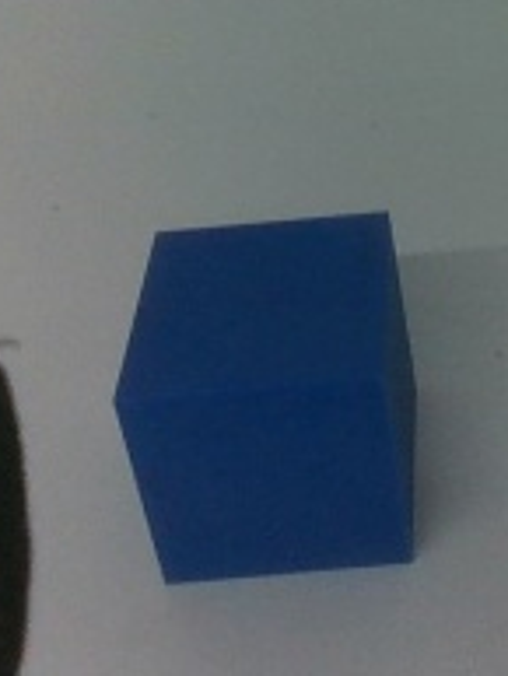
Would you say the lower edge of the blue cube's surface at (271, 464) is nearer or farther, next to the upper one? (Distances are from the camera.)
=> Farther.
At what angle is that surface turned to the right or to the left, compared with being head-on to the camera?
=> Left by 2 degrees.
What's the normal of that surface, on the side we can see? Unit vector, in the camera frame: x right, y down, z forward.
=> [-0.03, 0.68, -0.73]
